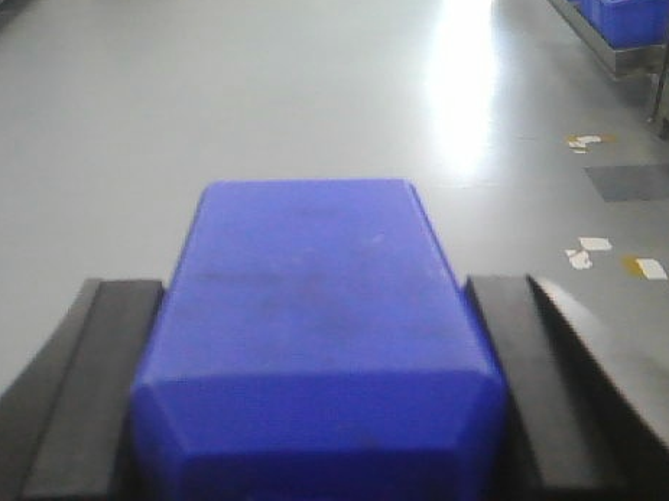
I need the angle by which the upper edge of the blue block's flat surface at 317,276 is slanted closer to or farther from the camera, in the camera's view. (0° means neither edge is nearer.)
Farther from the camera by 53°
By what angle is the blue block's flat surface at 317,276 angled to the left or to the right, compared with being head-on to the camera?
To the left by 2°
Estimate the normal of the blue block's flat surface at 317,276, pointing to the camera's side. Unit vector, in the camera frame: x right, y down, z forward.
x=-0.01, y=-0.82, z=-0.57
